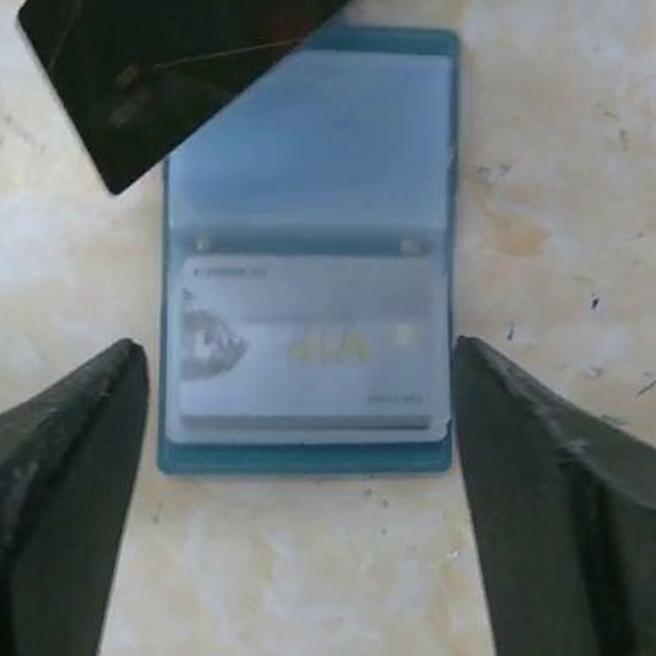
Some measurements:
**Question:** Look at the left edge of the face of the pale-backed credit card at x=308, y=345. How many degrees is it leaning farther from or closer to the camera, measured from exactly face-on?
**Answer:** closer by 4°

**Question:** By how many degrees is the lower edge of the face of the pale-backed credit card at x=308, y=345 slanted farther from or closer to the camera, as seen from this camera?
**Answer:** closer by 1°

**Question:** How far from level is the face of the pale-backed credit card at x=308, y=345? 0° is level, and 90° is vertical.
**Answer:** 8°

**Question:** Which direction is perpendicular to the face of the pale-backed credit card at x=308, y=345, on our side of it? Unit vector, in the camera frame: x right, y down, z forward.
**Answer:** [0.10, -0.05, -0.99]

